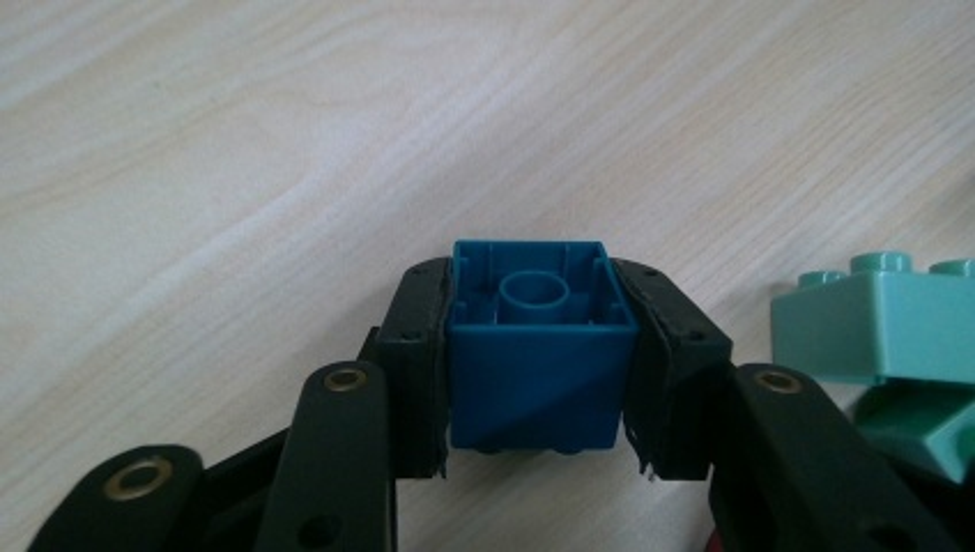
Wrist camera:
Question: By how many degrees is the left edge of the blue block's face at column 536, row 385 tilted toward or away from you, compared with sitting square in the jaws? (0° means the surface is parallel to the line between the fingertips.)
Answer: 0 degrees.

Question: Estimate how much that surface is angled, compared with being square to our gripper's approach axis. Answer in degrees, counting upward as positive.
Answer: -3

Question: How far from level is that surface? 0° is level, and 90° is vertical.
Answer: 33 degrees.

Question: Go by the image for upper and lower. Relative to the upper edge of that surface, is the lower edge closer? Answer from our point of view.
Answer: No.

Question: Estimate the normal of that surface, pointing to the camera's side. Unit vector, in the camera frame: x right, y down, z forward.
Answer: (0.01, 0.36, -0.93)

